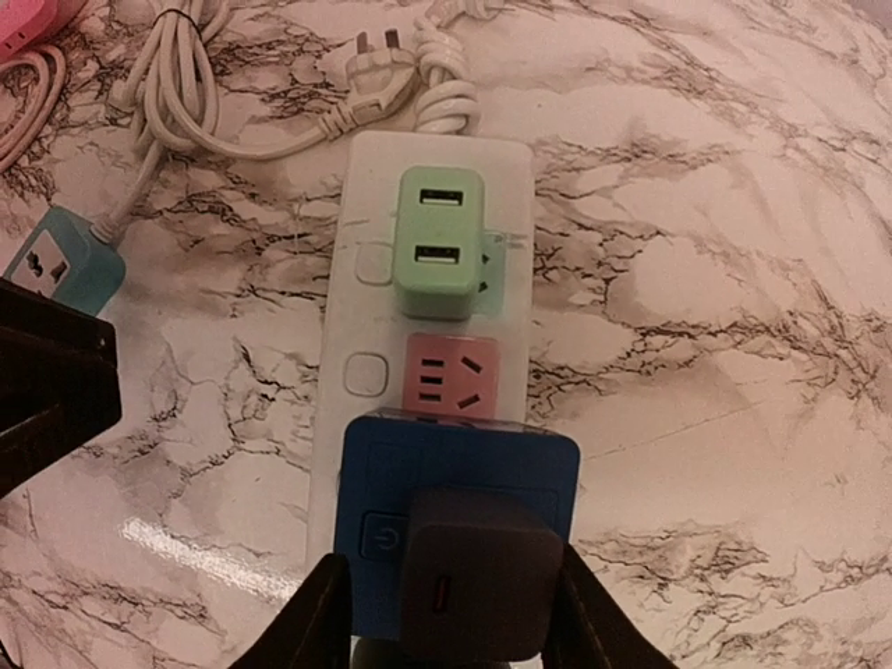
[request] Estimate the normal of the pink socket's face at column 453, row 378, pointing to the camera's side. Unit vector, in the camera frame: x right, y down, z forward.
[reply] x=0.04, y=-0.13, z=-0.99
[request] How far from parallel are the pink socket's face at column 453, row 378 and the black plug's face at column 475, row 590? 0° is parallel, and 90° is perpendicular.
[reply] 1°
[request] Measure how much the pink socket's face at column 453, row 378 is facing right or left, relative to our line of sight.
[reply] 3° right
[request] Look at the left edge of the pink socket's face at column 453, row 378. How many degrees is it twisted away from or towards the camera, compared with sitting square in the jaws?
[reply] 1° towards the camera
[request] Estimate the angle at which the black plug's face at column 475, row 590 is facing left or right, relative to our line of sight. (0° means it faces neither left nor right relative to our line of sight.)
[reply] 5° right
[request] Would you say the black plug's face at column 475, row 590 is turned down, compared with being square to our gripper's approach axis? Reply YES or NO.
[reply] NO
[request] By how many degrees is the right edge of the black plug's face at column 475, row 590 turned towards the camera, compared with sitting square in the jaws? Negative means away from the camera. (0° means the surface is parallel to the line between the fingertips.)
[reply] 0
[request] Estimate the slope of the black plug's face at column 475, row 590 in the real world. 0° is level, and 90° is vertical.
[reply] 1°
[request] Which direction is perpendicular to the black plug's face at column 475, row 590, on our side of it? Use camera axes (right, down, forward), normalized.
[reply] x=0.03, y=-0.14, z=-0.99
